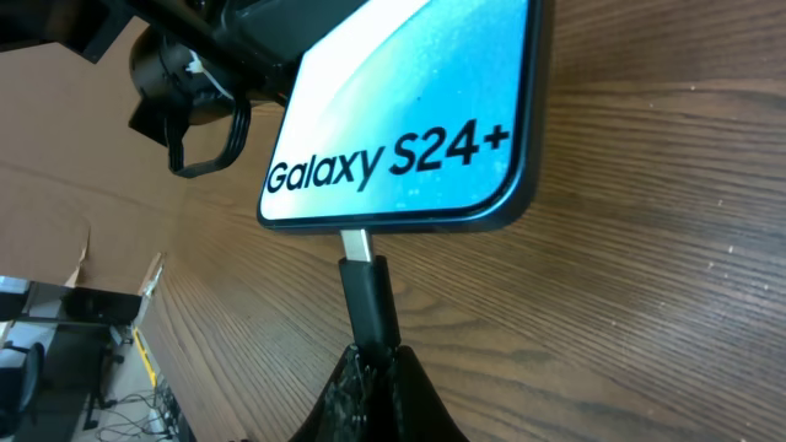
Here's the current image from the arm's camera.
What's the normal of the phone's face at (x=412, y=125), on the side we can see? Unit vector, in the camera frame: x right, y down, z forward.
x=-0.62, y=-0.32, z=-0.72
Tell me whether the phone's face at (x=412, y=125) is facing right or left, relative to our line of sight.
Left.
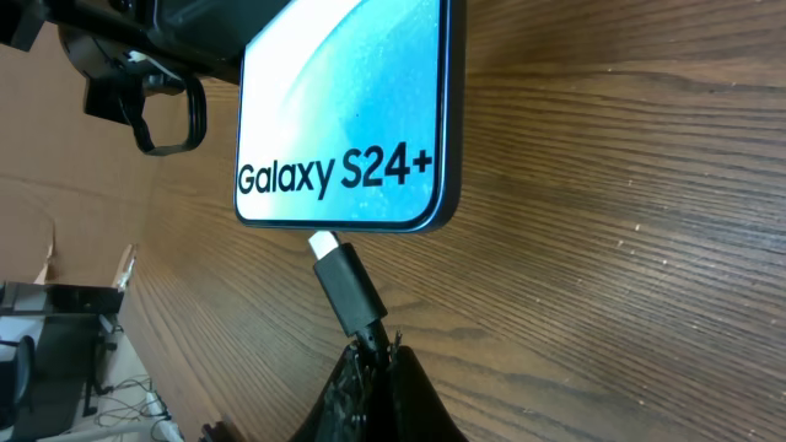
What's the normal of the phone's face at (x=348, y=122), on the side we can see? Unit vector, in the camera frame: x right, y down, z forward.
x=-0.62, y=-0.06, z=-0.78
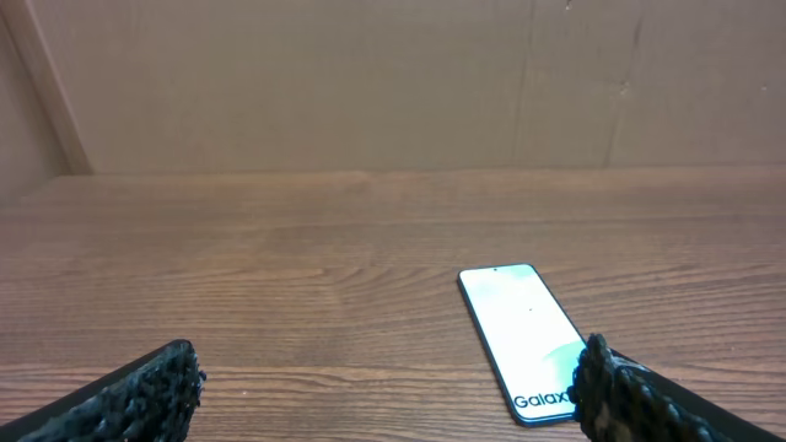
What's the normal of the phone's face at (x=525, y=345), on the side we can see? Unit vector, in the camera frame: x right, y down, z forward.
x=-0.03, y=-0.84, z=-0.54
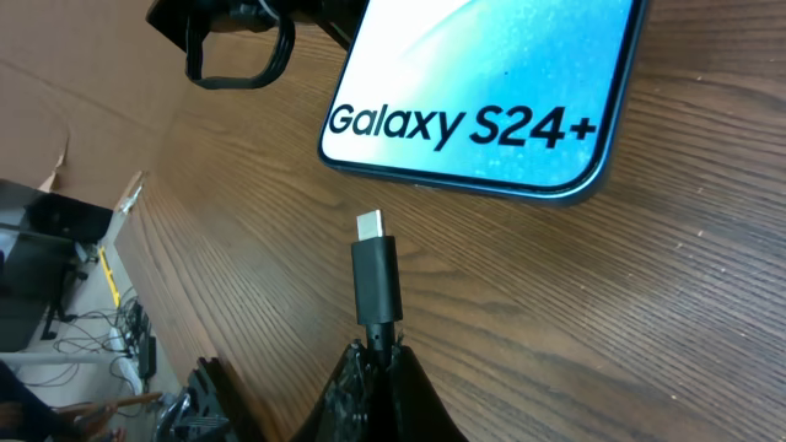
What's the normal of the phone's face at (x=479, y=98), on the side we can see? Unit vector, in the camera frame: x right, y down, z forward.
x=-0.54, y=-0.27, z=-0.80
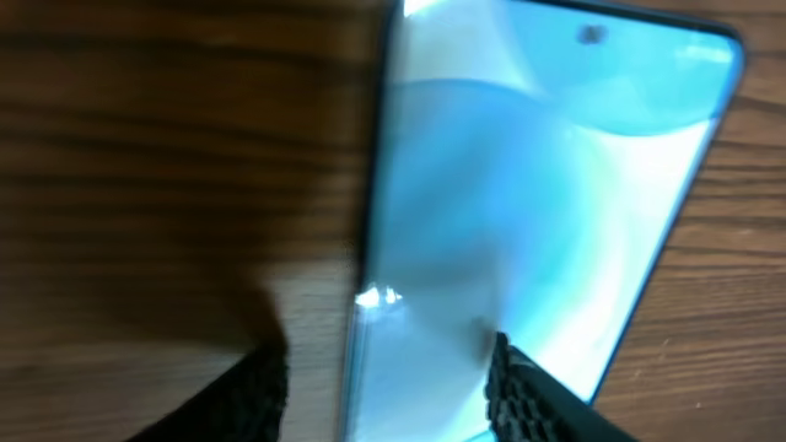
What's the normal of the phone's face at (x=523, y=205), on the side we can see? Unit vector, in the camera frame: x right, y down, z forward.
x=0.18, y=0.43, z=-0.89
